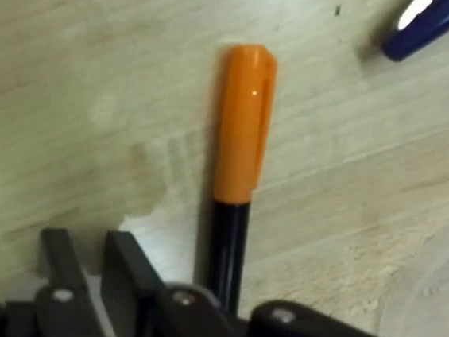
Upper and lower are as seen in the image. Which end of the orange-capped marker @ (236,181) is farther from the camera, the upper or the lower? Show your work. Ends: lower (218,311); upper (254,45)
Axis, upper to lower (right, down, forward): [-0.10, 0.96, 0.27]
Result: Lower
